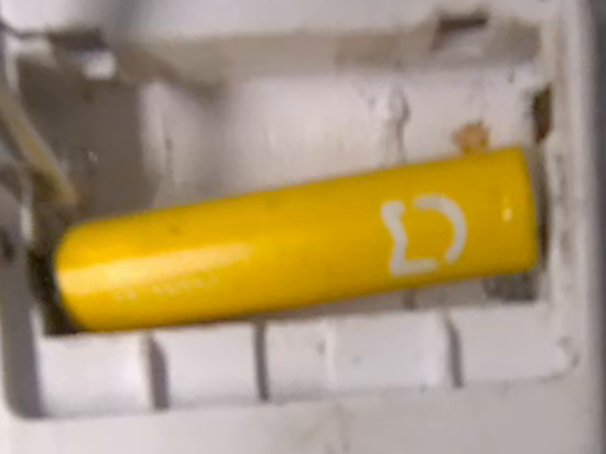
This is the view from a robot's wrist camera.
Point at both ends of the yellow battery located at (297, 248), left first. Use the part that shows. (58, 294) and (537, 203)
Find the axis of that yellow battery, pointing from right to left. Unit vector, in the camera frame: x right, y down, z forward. [-0.98, 0.17, 0.06]
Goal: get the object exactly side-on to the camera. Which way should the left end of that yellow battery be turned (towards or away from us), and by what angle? turn it towards us by 5 degrees
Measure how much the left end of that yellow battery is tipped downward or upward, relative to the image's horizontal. down by 11 degrees
